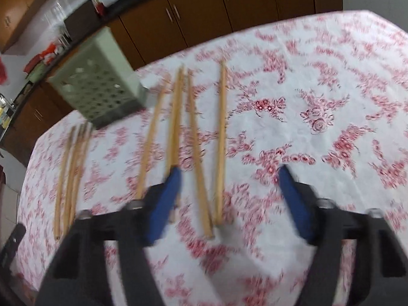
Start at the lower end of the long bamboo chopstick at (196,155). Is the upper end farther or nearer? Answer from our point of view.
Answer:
farther
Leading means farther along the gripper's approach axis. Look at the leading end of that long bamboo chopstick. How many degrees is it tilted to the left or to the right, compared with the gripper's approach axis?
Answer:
left by 14 deg
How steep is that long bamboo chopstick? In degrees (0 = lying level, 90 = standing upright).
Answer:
0 deg
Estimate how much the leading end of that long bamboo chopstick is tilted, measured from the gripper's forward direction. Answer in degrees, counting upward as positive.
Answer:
33
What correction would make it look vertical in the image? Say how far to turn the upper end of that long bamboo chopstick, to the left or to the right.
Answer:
turn it right by 7 deg
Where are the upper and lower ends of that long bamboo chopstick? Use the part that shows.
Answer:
(189,70) and (209,238)
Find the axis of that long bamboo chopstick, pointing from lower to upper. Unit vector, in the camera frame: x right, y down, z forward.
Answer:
(-0.11, -0.83, 0.55)
